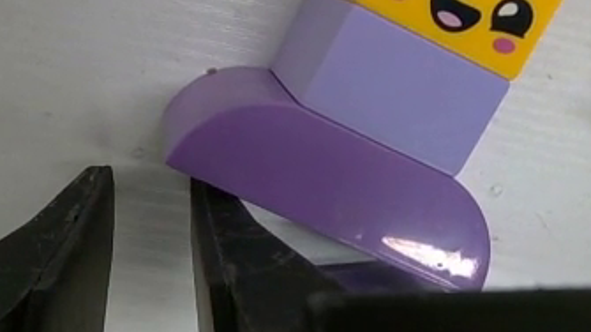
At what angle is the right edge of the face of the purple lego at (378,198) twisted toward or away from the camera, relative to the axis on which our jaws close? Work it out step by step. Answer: Normal (right, down, forward): [0.16, 0.33, -0.93]
Line between the fingertips: [0.99, -0.01, 0.17]
Result: 0 degrees
